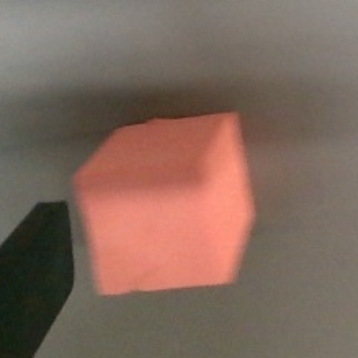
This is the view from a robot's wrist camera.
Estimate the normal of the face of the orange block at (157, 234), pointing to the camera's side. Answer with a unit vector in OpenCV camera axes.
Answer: [-0.25, 0.40, -0.88]
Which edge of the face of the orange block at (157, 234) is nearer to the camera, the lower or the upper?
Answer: the upper edge
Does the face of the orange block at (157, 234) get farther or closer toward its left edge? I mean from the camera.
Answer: farther
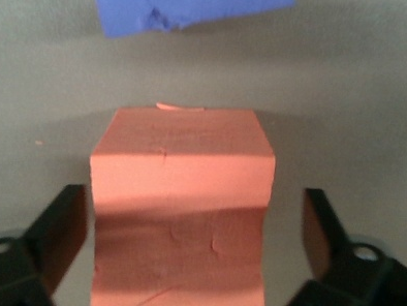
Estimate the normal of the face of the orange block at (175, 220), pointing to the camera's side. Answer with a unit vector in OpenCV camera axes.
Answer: [0.07, 0.35, -0.93]
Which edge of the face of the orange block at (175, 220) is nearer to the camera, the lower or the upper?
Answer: the upper edge
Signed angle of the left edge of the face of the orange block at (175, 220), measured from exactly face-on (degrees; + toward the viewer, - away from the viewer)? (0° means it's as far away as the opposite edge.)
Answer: 0
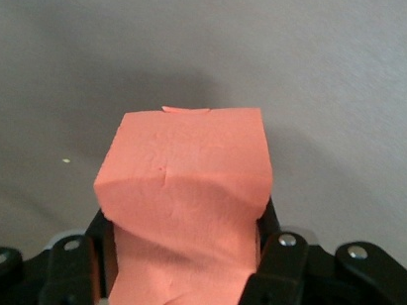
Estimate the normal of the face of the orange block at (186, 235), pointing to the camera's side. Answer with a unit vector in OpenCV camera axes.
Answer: [-0.01, 0.44, -0.90]
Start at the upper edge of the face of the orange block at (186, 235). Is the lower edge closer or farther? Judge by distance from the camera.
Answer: farther
